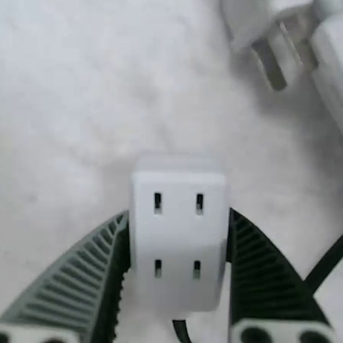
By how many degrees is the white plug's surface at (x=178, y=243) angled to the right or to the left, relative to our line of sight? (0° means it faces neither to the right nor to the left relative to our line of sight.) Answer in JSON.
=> {"direction": "left", "degrees": 3}
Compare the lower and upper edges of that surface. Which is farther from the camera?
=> lower
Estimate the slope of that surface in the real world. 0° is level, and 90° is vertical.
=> 4°
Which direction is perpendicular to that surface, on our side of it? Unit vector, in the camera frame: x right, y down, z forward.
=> (-0.06, 0.33, -0.94)
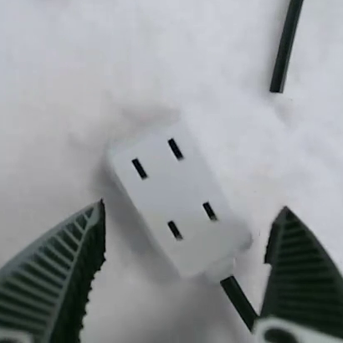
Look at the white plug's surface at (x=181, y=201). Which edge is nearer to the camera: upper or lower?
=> upper
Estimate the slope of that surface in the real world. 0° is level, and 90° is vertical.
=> 2°
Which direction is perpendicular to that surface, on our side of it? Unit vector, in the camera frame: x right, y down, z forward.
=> (0.15, 0.28, -0.95)
